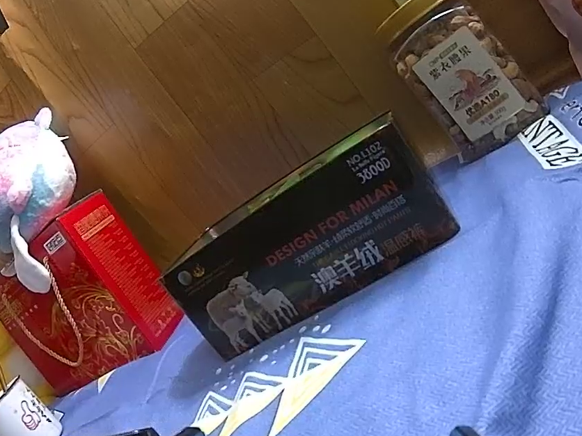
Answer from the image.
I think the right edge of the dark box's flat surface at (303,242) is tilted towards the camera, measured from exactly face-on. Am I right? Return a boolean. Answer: True
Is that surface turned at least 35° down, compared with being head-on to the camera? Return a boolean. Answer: False
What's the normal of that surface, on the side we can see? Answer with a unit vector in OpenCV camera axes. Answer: x=-0.18, y=0.28, z=-0.94
